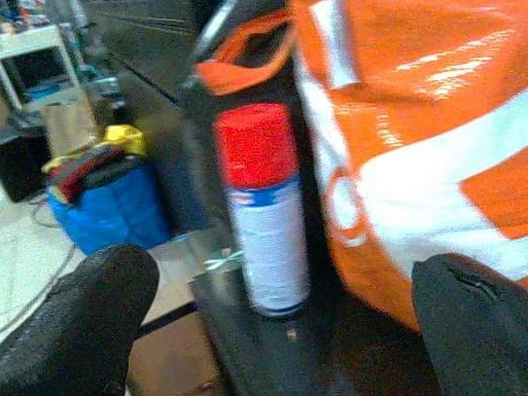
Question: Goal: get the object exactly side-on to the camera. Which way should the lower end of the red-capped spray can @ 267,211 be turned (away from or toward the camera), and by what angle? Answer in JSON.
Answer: {"turn": "toward", "degrees": 33}

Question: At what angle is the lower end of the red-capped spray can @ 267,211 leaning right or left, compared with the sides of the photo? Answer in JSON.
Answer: {"direction": "right", "degrees": 10}

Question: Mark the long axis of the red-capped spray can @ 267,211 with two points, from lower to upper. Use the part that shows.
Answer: 286,314 and 248,104

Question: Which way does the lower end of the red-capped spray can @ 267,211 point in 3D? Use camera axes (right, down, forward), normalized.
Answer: x=0.16, y=0.86, z=0.49

